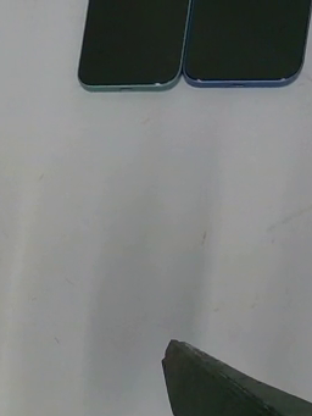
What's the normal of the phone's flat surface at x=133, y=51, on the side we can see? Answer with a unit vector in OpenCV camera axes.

x=-0.09, y=-0.26, z=-0.96

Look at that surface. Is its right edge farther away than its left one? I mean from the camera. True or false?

False.

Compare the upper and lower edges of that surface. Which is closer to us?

Lower.

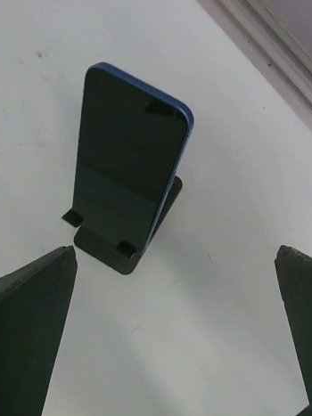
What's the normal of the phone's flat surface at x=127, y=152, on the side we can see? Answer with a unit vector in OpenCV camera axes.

x=-0.44, y=0.61, z=-0.66

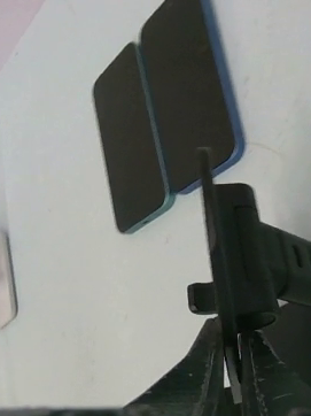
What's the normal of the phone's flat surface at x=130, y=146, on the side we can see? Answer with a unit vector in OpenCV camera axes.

x=-0.79, y=-0.11, z=-0.60

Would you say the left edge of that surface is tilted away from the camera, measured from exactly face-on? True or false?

True.

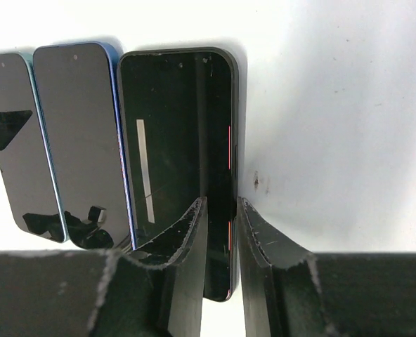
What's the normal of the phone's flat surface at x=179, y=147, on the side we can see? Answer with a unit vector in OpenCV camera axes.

x=-0.46, y=0.30, z=-0.84

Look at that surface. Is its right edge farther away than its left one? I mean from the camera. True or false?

False.

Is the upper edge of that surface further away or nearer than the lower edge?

Nearer.

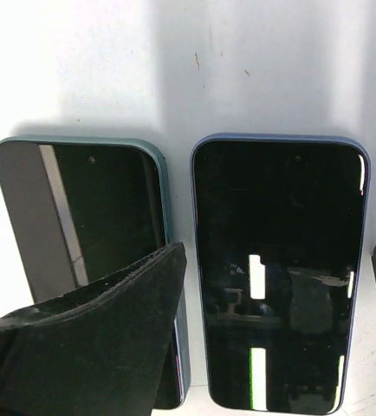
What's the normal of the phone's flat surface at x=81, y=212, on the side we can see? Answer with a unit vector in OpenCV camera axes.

x=-0.30, y=0.36, z=-0.88

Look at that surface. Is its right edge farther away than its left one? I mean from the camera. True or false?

False.

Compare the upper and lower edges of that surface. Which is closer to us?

Upper.

